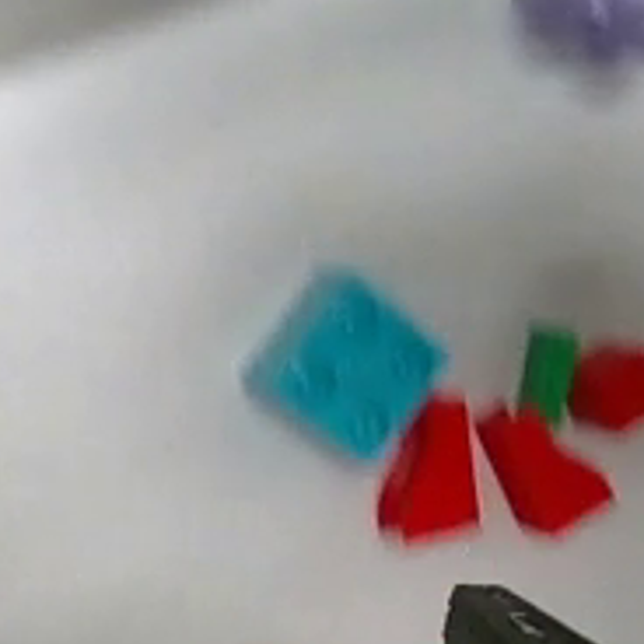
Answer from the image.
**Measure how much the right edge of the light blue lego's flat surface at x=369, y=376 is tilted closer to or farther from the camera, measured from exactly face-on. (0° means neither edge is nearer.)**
23 degrees farther from the camera

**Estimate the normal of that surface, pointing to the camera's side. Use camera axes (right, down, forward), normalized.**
[0.37, 0.04, -0.93]

